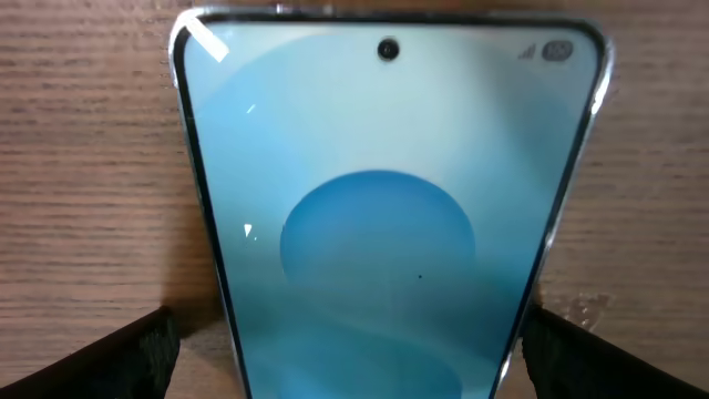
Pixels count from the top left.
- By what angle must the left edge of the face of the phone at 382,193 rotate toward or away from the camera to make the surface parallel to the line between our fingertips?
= 0°
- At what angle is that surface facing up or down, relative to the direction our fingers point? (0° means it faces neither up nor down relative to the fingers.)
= 0°
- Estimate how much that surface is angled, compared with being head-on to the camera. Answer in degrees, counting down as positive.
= 25
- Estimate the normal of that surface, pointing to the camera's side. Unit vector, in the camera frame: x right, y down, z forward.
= x=0.00, y=0.44, z=-0.90
